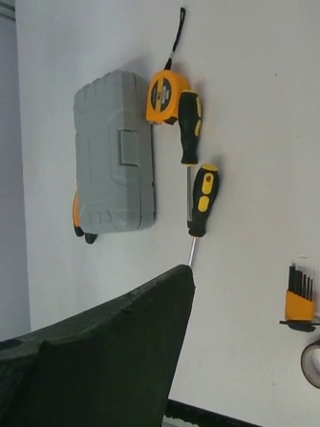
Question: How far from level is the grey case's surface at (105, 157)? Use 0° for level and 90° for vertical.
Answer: 1 degree

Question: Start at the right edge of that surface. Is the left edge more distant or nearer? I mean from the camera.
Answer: More distant

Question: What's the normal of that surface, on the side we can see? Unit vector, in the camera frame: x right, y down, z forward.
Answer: (-0.82, -0.01, -0.58)

